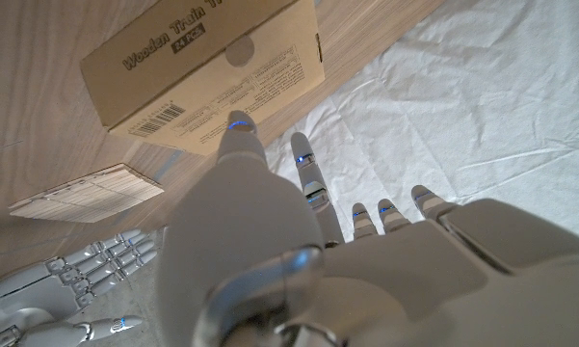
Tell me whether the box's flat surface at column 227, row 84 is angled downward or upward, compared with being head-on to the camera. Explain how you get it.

Normal (right, down, forward): [0.44, 0.88, -0.17]
Result: Down

